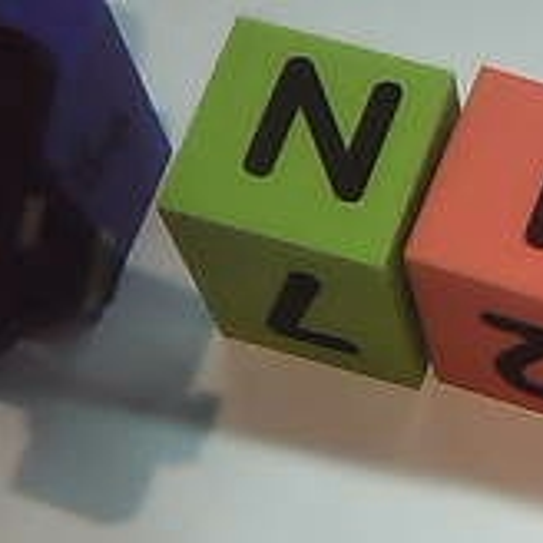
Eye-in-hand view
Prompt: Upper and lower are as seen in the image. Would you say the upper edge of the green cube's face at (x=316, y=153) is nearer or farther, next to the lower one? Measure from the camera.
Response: farther

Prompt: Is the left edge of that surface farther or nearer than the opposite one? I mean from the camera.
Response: farther

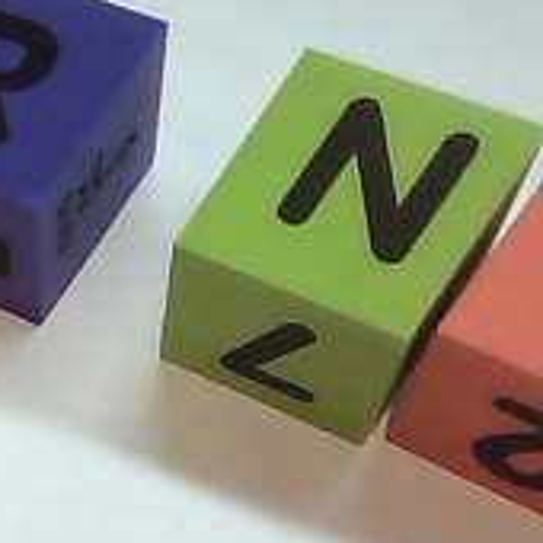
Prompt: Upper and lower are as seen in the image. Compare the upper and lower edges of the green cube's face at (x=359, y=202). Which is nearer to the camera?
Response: lower

